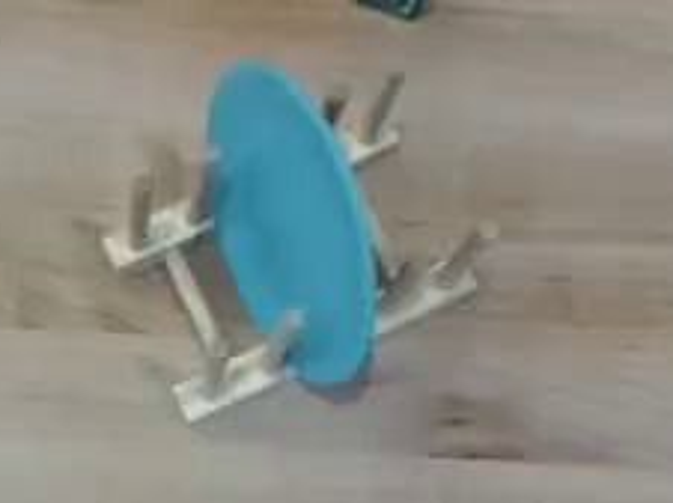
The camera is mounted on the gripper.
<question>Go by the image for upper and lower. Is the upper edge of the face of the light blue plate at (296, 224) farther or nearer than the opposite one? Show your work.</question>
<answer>Normal (right, down, forward): (-0.86, 0.27, -0.43)
Result: nearer</answer>
